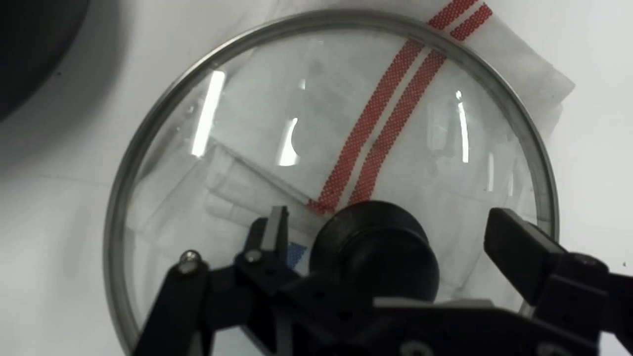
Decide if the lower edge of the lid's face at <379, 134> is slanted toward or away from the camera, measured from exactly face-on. toward the camera
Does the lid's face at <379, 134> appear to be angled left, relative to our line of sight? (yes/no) no
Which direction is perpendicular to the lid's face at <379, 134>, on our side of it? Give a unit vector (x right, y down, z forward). x=0.25, y=-0.07, z=-0.97
